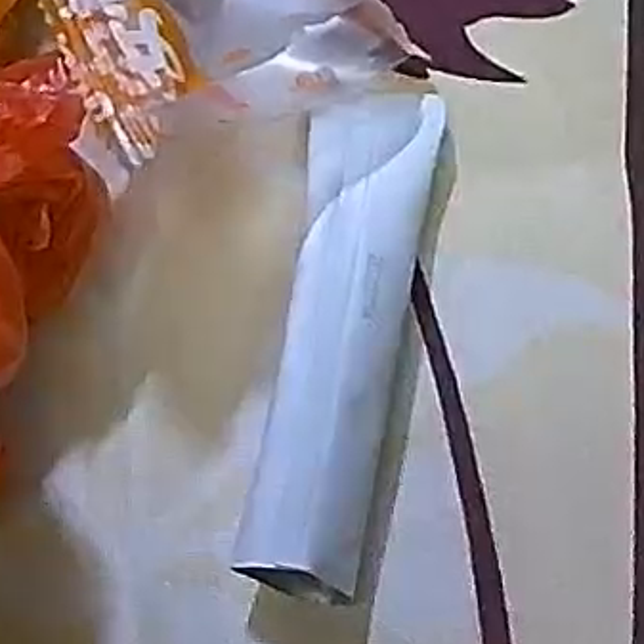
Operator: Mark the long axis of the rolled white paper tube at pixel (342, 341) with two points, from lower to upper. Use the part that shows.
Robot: (298, 596) and (380, 83)
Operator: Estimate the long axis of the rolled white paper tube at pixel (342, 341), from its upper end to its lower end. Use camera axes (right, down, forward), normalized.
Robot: x=-0.13, y=0.81, z=-0.58
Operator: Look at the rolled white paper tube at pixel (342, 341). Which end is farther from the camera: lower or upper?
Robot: upper
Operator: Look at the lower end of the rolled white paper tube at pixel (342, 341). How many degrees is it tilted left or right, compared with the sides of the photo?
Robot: left by 9°
